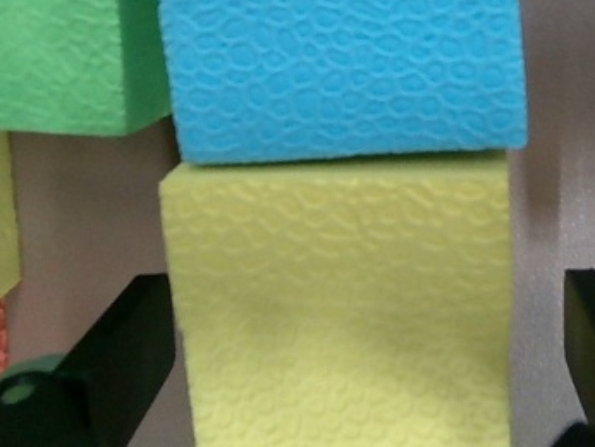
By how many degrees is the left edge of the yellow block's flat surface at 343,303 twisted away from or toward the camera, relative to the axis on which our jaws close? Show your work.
Normal (right, down, forward): x=-0.25, y=0.40, z=-0.88
Line between the fingertips: x=0.99, y=0.01, z=-0.16
Result: Away from the camera by 6 degrees.
